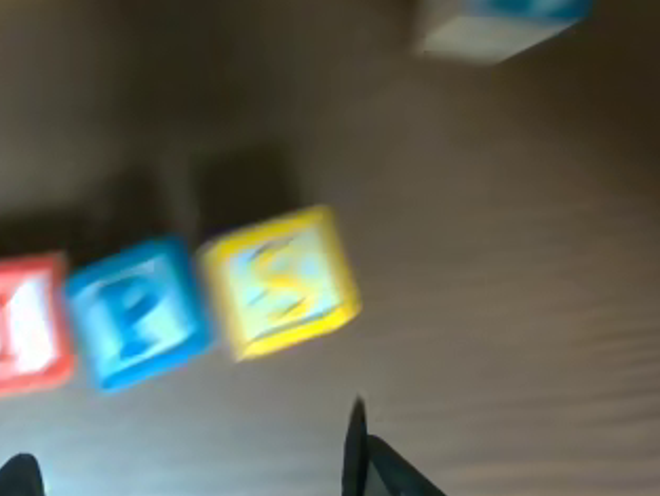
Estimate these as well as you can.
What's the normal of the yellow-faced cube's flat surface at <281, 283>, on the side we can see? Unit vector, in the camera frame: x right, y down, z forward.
(0.24, -0.07, -0.97)
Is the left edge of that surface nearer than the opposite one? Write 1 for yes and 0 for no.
1
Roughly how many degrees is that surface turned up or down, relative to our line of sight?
Up by 1°
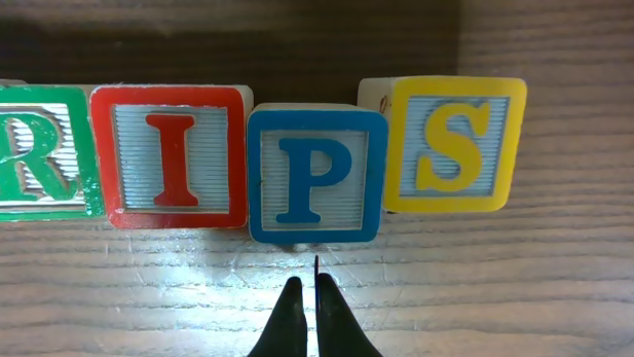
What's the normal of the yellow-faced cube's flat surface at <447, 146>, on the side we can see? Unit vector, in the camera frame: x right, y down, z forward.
(0.10, 0.26, -0.96)
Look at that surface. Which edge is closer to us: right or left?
Left
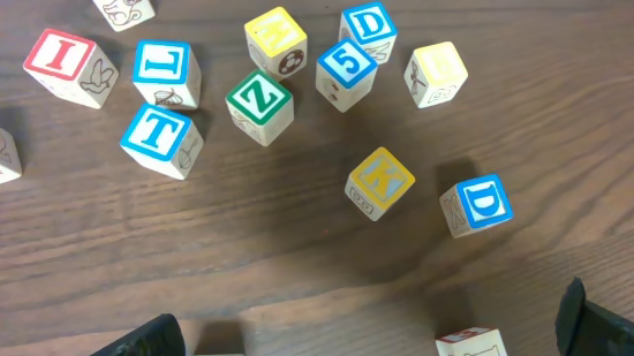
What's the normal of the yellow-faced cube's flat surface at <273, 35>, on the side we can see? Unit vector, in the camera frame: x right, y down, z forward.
(0.04, -0.32, -0.95)
